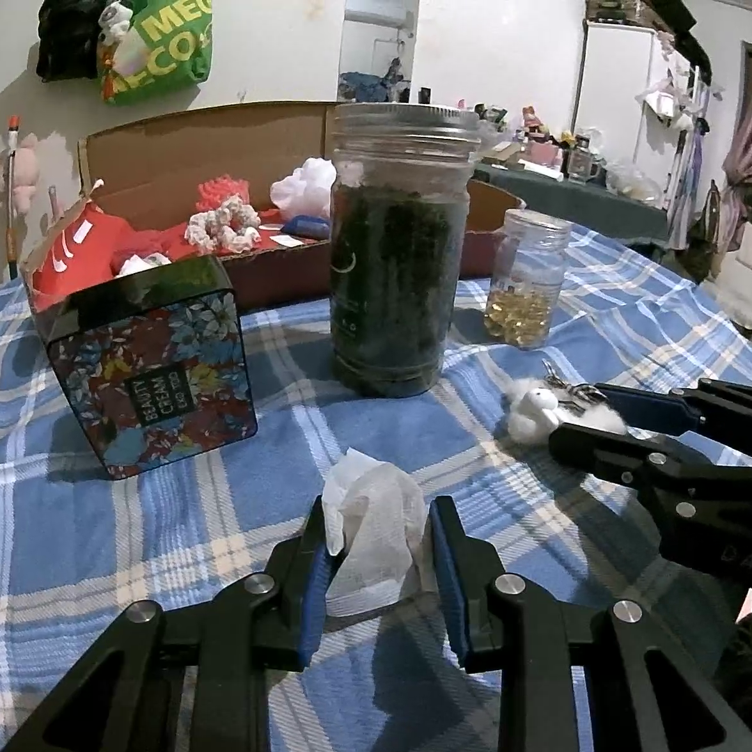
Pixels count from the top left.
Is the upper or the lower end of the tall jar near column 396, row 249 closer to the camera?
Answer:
Upper
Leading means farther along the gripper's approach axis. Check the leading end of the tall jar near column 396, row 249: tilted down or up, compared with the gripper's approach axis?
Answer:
Down
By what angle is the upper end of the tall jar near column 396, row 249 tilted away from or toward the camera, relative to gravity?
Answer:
1° away
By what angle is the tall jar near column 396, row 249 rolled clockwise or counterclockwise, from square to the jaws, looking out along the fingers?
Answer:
2° clockwise
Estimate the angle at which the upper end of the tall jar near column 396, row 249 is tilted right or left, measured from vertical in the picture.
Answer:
4° right
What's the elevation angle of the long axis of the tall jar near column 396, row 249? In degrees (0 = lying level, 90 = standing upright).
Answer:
88°
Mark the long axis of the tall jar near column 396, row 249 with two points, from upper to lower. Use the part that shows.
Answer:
column 405, row 103 and column 386, row 398
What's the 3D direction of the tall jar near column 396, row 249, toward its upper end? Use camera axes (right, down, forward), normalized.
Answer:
x=0.03, y=-0.81, z=-0.58
